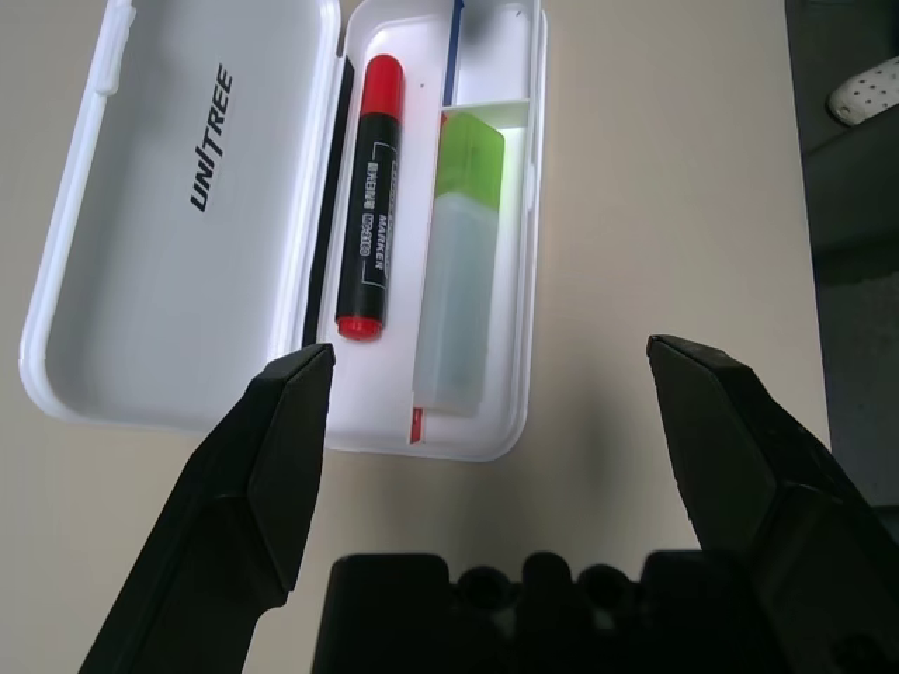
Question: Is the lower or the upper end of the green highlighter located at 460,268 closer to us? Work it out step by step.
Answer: Ends: upper 475,115; lower 445,413
Axis, lower to upper (right, down, forward): [0.10, -0.98, 0.17]
Result: Lower.

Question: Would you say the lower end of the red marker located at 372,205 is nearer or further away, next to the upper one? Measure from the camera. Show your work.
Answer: Ends: lower 355,340; upper 390,56
Axis, upper to lower (right, down, forward): [-0.08, 0.97, -0.25]
Result: Nearer.

